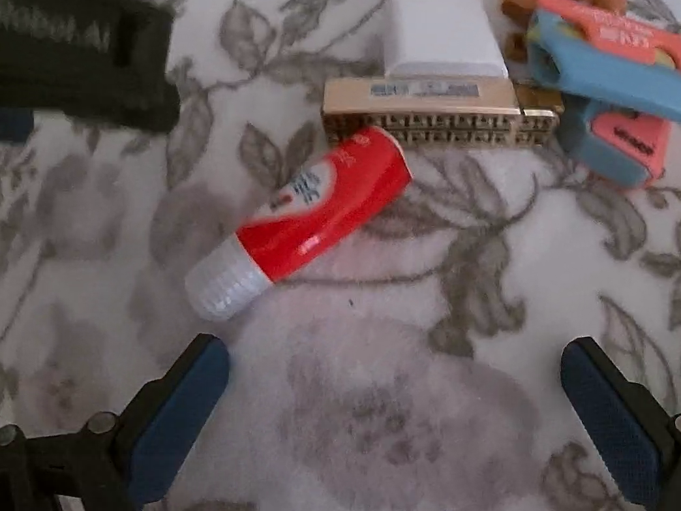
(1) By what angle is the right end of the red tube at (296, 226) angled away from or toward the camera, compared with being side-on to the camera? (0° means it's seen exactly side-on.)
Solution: Toward the camera by 7 degrees
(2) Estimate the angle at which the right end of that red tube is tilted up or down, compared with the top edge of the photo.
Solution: Up by 38 degrees
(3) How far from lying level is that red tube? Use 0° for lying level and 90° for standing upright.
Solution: 9 degrees
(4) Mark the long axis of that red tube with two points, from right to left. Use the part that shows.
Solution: (401, 146) and (194, 309)
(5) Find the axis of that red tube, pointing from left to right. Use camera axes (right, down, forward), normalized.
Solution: x=0.79, y=-0.61, z=-0.07
